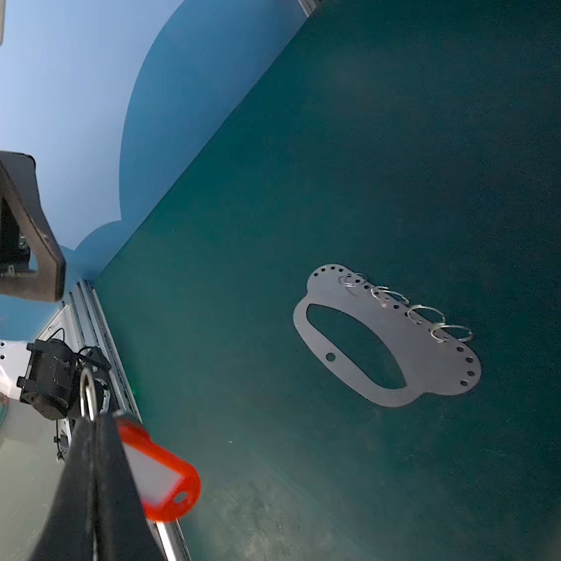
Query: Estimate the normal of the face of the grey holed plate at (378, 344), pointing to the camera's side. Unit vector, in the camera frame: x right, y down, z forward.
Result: [-0.44, -0.45, -0.78]
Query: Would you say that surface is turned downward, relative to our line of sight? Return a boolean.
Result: False
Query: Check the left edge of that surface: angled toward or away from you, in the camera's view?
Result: Away.
